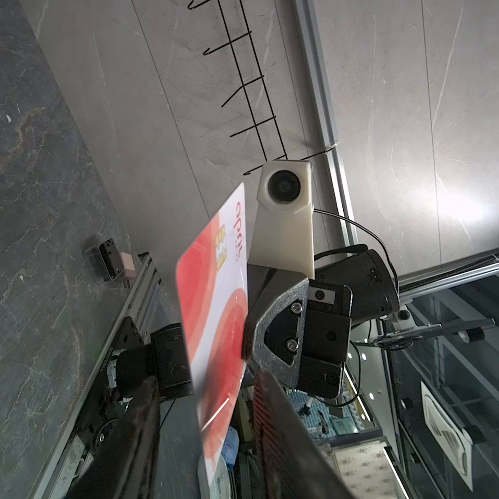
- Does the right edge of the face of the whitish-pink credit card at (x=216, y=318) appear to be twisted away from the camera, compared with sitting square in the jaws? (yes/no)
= yes
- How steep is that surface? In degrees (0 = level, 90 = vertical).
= 28°
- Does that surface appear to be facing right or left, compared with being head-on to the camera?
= right
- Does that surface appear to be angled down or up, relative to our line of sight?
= down
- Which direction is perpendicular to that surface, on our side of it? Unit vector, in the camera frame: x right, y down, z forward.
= (0.96, 0.12, -0.27)
